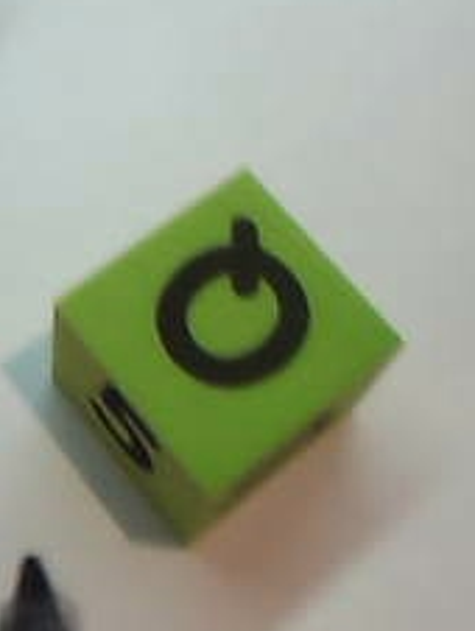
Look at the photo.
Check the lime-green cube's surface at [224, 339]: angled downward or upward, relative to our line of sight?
upward
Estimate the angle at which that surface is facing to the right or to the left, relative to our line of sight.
to the right by 8 degrees
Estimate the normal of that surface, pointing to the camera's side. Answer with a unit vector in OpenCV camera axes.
(0.14, -0.34, -0.93)
